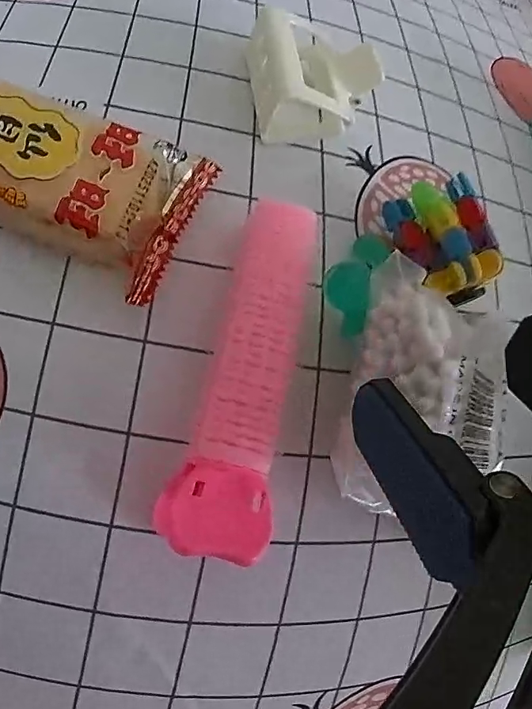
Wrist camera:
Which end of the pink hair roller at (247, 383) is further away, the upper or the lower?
upper
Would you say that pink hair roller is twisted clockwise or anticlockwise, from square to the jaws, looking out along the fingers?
clockwise
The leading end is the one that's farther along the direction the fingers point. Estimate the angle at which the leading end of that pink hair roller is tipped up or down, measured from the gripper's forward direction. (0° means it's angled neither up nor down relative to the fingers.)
up by 48 degrees
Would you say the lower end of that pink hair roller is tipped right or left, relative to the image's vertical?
left
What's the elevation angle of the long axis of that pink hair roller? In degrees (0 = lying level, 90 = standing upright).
2 degrees
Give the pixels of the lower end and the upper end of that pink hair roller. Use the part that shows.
(200, 560) and (282, 202)
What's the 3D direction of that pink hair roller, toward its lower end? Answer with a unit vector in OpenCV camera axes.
(-0.18, 0.94, -0.29)
